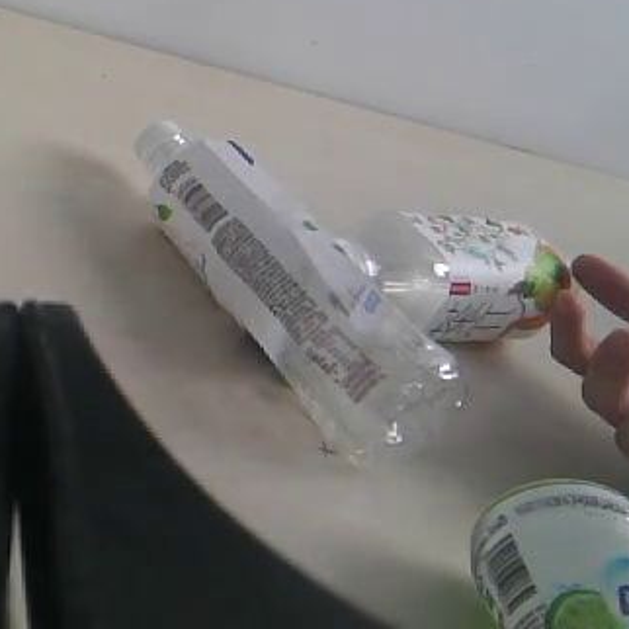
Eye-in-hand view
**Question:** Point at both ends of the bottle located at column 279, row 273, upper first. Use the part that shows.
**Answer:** column 152, row 123 and column 424, row 444

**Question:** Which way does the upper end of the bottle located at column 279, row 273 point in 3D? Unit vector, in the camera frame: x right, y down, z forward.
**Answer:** [-0.58, -0.71, 0.40]

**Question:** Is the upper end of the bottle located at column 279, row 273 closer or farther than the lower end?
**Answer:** farther

